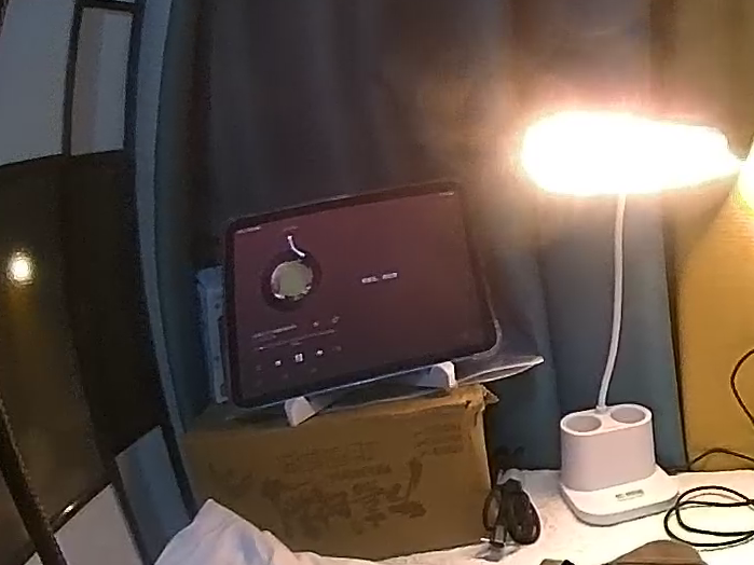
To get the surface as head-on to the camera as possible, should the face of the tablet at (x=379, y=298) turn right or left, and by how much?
Turn it right by 2 degrees.
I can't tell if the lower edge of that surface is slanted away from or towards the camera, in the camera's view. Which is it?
Towards the camera.
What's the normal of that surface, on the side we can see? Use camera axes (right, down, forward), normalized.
[-0.04, -0.47, -0.88]
